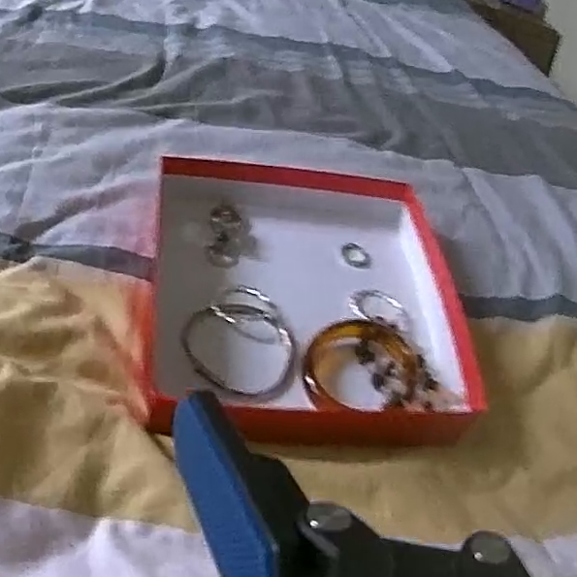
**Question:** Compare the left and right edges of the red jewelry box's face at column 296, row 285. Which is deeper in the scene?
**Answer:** right

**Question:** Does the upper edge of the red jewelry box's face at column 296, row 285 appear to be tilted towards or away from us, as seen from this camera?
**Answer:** away

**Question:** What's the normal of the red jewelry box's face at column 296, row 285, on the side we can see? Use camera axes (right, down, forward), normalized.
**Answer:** x=0.27, y=-0.67, z=-0.69

